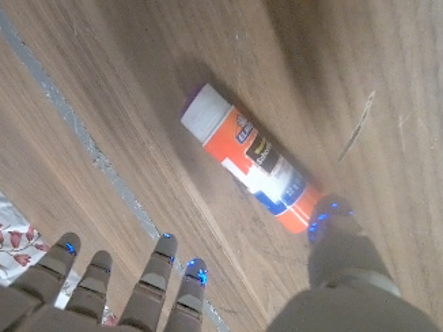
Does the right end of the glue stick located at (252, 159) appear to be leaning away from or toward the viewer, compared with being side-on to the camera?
Away from the viewer
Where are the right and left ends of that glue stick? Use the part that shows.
(314, 221) and (189, 98)
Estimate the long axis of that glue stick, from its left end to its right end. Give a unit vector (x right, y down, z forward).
(0.75, 0.65, 0.11)
